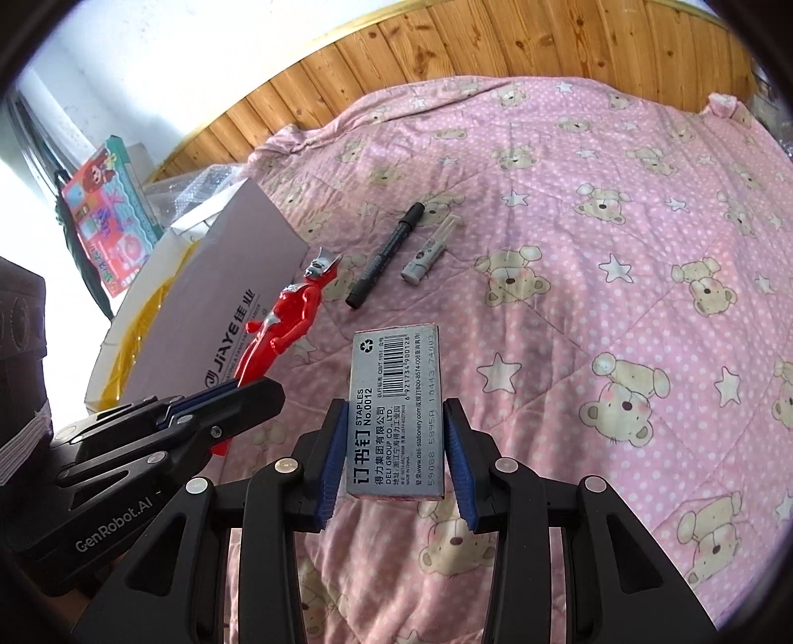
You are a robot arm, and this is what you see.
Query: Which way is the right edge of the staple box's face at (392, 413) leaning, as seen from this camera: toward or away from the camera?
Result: toward
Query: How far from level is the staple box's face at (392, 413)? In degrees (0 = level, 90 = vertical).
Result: 8 degrees
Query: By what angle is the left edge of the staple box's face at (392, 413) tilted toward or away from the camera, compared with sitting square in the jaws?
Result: 16 degrees away
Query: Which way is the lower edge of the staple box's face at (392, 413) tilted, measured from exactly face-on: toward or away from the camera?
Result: toward
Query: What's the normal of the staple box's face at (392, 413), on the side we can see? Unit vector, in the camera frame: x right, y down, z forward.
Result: x=-0.26, y=-0.48, z=-0.84
